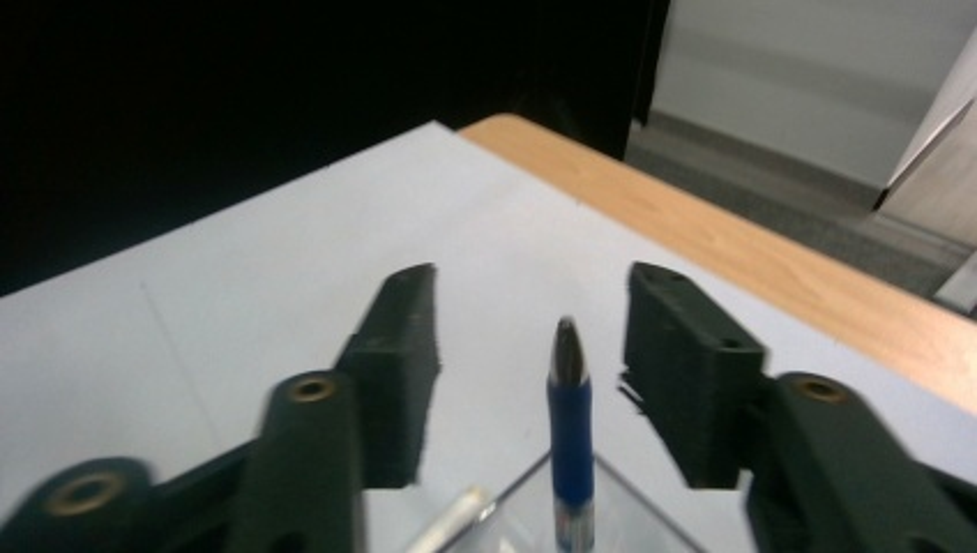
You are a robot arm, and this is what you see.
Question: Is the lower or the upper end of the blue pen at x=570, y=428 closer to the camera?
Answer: Upper

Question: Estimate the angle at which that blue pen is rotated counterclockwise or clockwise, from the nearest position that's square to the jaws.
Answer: 6° counterclockwise

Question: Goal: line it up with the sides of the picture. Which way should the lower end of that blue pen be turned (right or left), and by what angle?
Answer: Turn it 3° left

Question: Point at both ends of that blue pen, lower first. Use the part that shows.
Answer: x=577, y=551 and x=564, y=319

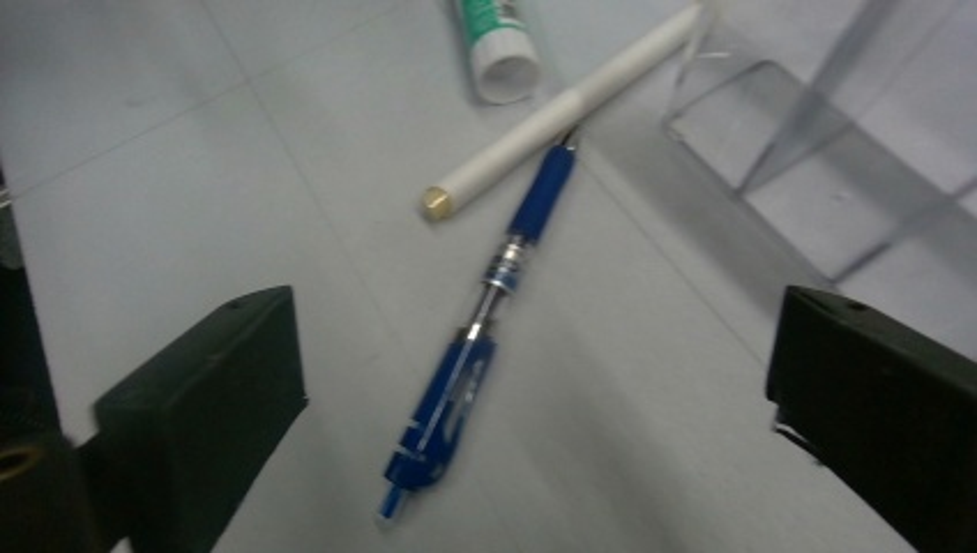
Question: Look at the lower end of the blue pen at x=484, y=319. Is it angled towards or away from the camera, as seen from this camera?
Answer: Towards

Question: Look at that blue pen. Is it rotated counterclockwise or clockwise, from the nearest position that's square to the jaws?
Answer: Clockwise

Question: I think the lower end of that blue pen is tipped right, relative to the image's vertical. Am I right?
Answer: No

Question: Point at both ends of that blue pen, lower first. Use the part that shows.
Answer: x=392, y=522 and x=570, y=128

